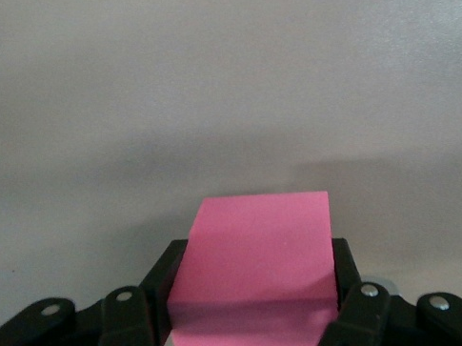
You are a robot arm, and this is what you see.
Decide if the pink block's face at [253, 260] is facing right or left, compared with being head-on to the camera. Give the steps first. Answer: Normal (right, down, forward): (-0.16, -0.83, -0.54)
Result: Left
